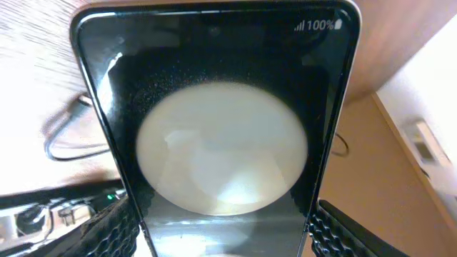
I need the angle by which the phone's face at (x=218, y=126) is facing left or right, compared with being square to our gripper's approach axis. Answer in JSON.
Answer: {"direction": "none", "degrees": 0}
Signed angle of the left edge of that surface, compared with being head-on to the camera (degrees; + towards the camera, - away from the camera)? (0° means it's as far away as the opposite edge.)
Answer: -3
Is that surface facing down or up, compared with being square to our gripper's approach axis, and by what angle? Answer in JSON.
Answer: {"direction": "down", "degrees": 2}
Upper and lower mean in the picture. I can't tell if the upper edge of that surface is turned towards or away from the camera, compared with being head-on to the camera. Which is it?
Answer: towards
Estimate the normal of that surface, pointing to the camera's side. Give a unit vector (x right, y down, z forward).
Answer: x=0.00, y=0.47, z=-0.88
